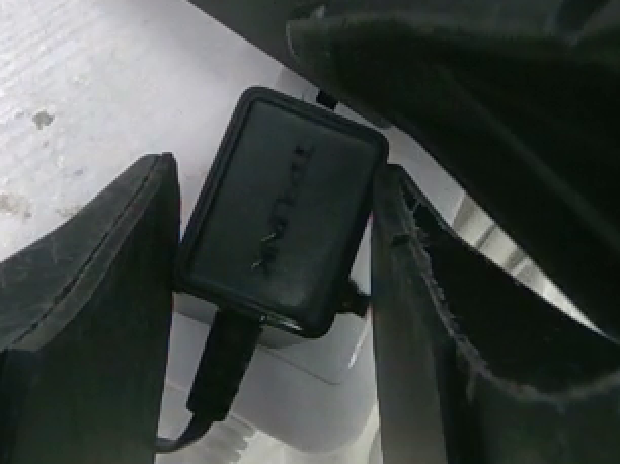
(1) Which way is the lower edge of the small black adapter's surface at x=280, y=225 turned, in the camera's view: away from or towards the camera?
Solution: Towards the camera.
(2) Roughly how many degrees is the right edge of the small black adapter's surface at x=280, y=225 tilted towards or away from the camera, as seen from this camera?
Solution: Away from the camera by 8°.
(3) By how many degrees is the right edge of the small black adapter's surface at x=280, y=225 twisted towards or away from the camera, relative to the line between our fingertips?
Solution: Away from the camera by 9°.
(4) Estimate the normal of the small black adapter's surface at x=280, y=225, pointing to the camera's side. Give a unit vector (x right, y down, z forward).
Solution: x=0.16, y=-0.14, z=-0.98
